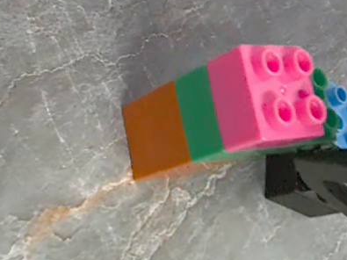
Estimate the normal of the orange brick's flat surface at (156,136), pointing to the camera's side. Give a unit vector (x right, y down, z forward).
(-0.77, 0.10, -0.63)
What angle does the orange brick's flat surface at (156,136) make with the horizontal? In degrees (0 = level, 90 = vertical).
89°
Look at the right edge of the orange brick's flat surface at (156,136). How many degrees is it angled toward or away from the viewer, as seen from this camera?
52° toward the viewer
